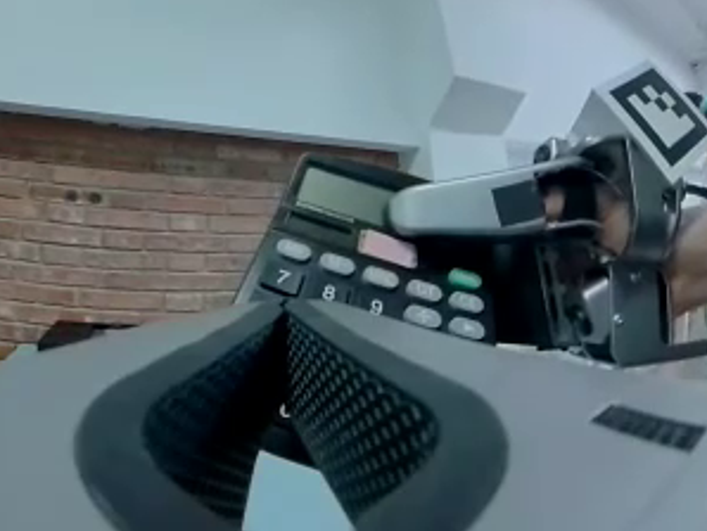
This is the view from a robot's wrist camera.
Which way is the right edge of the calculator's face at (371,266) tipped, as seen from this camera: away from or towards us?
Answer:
away from us
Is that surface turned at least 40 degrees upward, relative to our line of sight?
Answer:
no
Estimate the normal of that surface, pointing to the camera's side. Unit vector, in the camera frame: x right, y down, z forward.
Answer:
[0.28, -0.44, -0.85]
